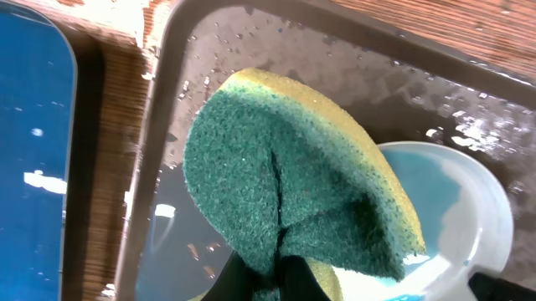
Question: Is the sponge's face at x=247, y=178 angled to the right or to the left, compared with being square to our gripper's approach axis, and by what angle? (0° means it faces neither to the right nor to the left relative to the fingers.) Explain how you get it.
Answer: Normal (right, down, forward): (-0.07, -0.03, -1.00)
Fingers: (0.01, -0.44, 0.90)
Result: 5 deg to the left

